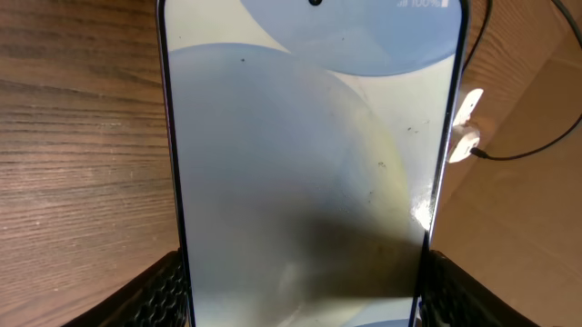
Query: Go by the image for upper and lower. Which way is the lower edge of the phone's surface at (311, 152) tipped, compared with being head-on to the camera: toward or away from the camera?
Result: away
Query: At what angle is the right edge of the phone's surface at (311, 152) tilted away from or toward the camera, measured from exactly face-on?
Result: 4 deg away
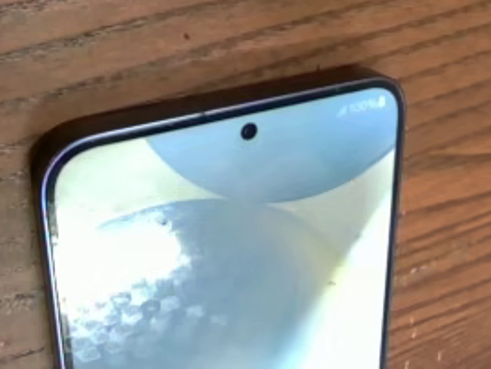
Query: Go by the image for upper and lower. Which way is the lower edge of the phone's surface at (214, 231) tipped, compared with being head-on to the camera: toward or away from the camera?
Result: away
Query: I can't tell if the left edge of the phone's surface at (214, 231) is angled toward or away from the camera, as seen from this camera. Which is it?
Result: toward
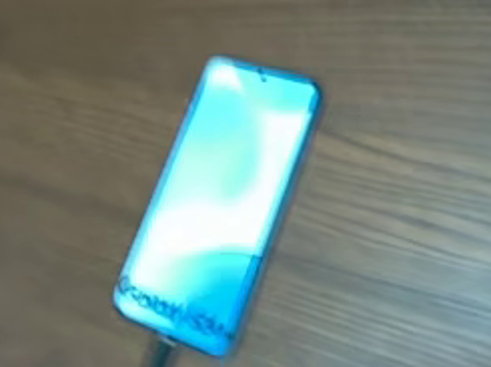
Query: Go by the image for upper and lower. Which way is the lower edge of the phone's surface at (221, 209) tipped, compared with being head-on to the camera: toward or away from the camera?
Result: toward
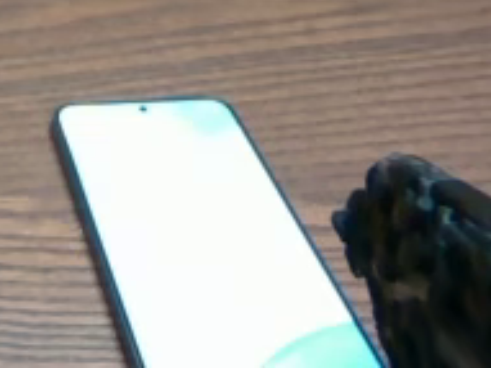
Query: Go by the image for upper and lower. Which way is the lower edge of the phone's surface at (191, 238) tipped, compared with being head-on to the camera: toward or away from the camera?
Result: toward
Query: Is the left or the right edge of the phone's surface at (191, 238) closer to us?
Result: left
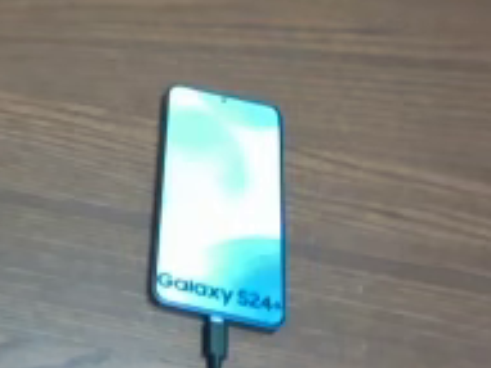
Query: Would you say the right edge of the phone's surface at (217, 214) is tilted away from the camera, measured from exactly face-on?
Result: yes
